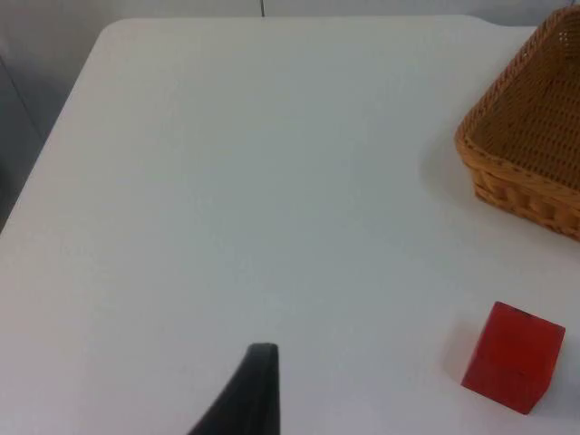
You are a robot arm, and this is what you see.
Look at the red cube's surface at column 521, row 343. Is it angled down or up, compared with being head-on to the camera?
Up.
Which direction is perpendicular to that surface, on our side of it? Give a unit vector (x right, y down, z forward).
(-0.14, -0.64, -0.75)
